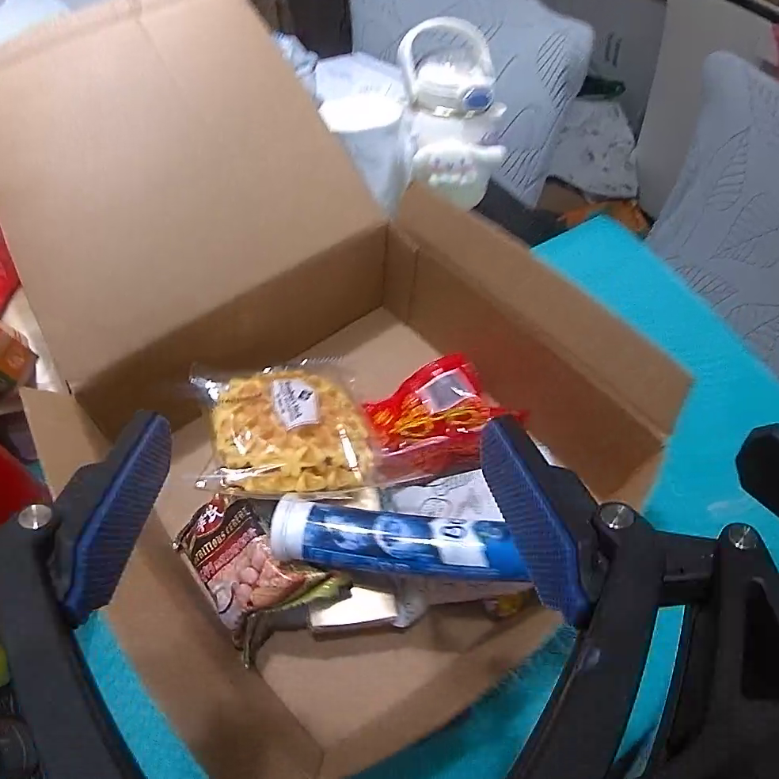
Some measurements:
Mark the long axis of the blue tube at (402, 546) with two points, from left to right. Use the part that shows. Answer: (271, 522) and (534, 557)
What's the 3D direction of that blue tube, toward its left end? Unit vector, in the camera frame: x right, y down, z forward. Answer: [-0.99, -0.12, 0.10]
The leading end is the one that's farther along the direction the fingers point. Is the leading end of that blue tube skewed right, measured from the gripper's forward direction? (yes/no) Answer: No
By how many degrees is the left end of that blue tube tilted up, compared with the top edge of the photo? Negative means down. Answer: 8
